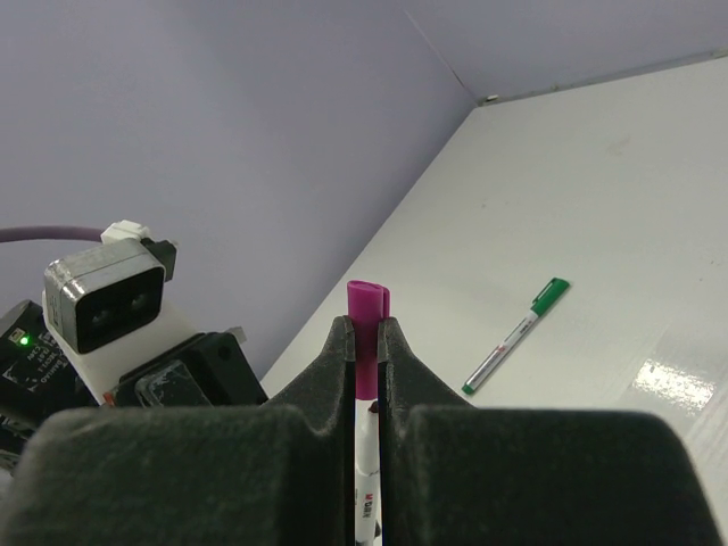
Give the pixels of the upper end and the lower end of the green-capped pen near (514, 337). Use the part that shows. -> (564, 279) and (465, 392)
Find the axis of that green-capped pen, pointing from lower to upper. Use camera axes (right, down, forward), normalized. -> x=0.65, y=-0.76, z=-0.02
